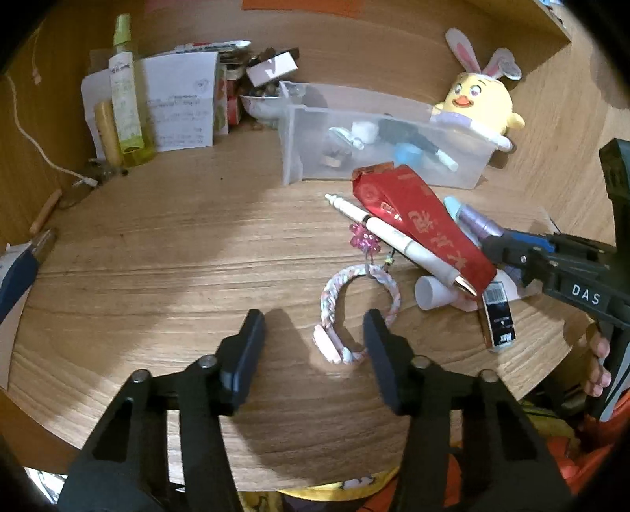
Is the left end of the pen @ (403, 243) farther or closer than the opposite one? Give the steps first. Ends: left (325, 195); right (477, 296)
Axis, right to left (right, down, forward): (-0.55, -0.52, 0.66)
Result: farther
